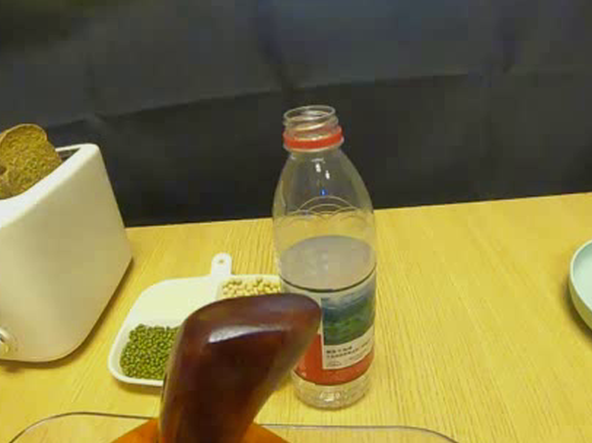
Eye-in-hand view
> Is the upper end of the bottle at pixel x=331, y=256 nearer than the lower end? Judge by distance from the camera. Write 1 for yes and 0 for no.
1
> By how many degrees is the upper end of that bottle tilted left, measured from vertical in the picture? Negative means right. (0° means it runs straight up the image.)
8
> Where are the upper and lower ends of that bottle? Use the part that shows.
x=304, y=106 and x=345, y=407
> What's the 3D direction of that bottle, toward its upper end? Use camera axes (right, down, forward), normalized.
(-0.15, -0.93, -0.33)
